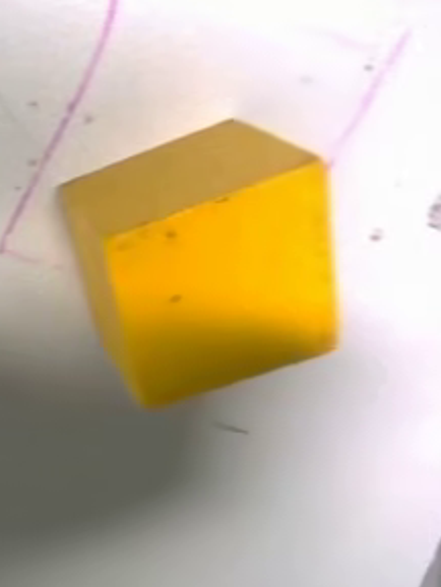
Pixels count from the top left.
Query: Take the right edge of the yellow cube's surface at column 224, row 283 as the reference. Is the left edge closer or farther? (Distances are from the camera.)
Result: Closer
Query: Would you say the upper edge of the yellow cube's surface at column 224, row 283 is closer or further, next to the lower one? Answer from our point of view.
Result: Closer
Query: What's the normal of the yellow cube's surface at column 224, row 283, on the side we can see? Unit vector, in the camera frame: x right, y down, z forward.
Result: (0.36, 0.36, -0.86)
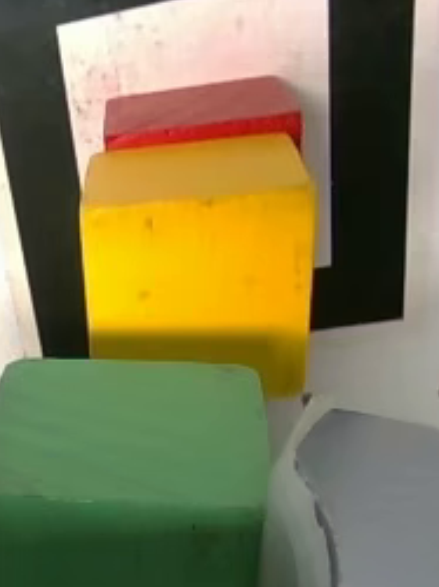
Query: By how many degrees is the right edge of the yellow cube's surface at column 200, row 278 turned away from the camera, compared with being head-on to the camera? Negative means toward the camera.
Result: 2
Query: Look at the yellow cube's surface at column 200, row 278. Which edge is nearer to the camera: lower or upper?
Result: Upper
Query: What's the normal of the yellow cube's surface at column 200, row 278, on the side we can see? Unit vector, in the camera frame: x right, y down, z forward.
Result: (0.06, 0.32, -0.95)
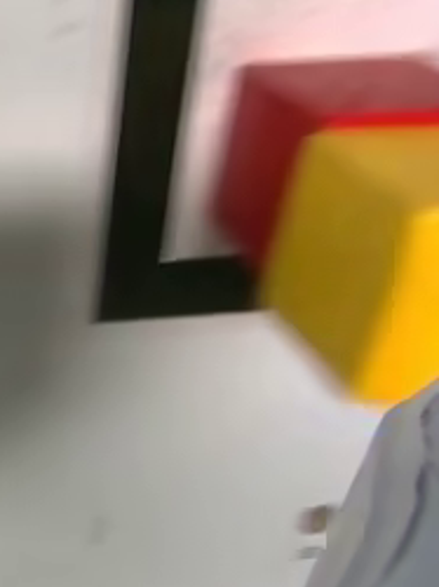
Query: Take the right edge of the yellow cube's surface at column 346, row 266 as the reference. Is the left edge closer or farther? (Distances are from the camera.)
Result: Farther
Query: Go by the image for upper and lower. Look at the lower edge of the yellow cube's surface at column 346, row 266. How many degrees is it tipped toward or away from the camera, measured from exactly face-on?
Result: Toward by 1°
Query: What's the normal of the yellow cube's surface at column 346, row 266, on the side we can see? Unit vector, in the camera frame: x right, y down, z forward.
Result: (-0.93, 0.00, -0.36)
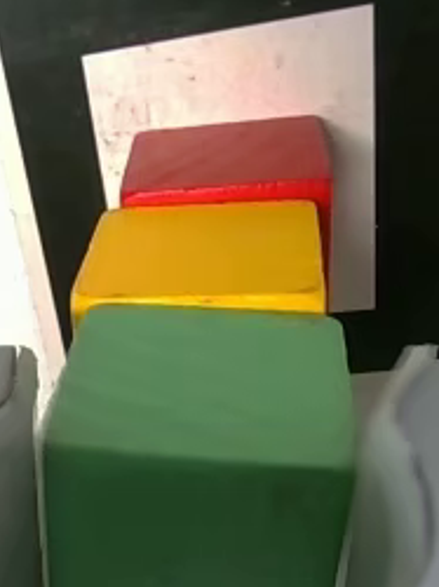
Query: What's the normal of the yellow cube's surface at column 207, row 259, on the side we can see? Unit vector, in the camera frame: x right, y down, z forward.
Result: (-0.03, -0.88, -0.47)
